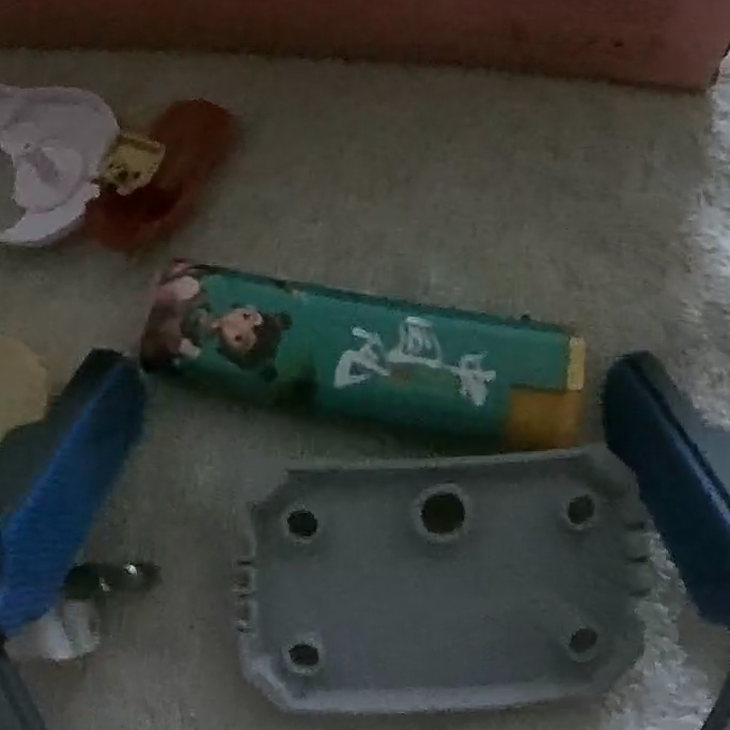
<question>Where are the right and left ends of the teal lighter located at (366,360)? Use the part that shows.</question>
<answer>(586,395) and (148,311)</answer>
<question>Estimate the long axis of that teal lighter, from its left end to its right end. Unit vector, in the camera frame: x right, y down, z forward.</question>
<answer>x=0.98, y=0.19, z=-0.09</answer>
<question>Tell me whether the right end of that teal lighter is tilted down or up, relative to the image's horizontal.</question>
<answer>down</answer>
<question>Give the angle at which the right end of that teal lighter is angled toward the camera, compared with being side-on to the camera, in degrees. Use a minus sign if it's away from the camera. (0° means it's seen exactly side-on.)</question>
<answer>6</answer>
